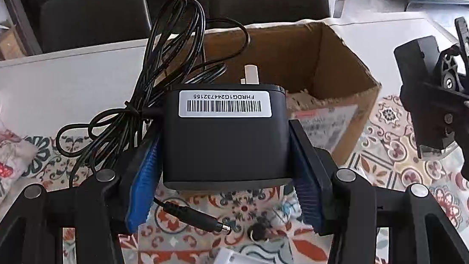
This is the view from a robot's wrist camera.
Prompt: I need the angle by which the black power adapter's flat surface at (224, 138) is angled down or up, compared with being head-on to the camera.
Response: up by 14 degrees

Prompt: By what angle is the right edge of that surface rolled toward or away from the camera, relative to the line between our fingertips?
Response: away by 5 degrees

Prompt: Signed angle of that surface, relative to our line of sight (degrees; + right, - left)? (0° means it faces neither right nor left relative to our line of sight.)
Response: 6

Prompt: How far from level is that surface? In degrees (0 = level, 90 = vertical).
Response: 23 degrees

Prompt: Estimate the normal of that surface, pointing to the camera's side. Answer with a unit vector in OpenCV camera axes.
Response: x=0.13, y=-0.27, z=-0.95

